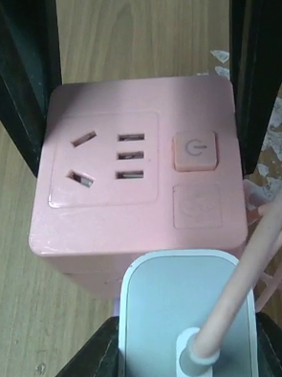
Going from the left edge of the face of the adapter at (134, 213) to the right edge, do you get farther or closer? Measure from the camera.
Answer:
closer
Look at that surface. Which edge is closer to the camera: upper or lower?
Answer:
the lower edge
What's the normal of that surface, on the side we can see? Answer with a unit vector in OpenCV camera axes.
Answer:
x=-0.14, y=-0.45, z=-0.88
